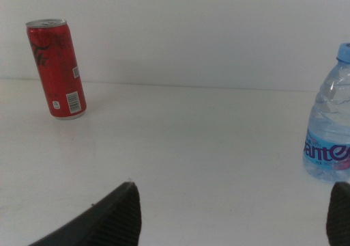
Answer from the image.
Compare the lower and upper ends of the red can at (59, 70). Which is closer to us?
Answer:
upper
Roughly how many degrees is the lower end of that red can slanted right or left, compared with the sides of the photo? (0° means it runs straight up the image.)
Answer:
right by 15°
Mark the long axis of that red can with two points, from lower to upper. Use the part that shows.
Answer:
(72, 118) and (44, 19)
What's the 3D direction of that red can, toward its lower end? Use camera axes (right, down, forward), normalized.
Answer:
x=0.07, y=0.86, z=0.50
